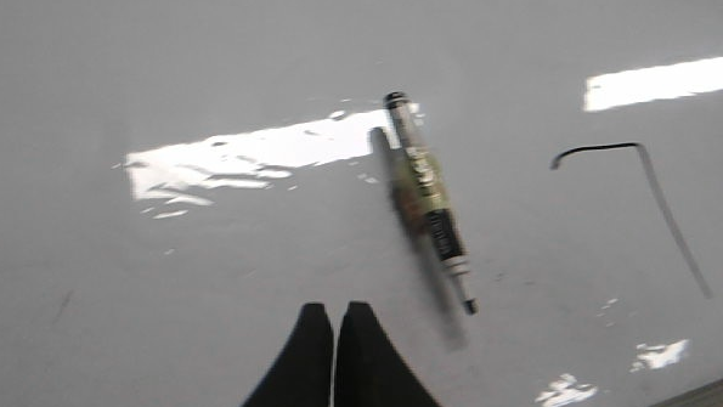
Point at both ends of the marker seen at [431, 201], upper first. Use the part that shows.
[392, 92] and [471, 314]

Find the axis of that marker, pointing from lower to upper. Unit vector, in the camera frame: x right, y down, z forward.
(-0.28, -0.90, 0.32)

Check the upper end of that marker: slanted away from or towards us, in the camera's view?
away from us

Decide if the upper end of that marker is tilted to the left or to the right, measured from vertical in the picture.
to the left

